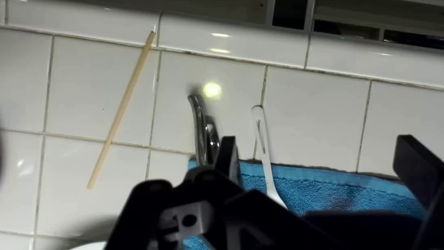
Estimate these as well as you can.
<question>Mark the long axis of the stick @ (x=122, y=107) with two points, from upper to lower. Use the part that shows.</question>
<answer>(x=153, y=31) and (x=89, y=189)</answer>
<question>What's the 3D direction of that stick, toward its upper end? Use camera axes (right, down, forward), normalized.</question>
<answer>[0.39, -0.91, -0.16]</answer>
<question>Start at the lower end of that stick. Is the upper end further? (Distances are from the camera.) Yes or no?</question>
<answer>no</answer>
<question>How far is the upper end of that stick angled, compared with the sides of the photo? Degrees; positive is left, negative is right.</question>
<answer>-22</answer>
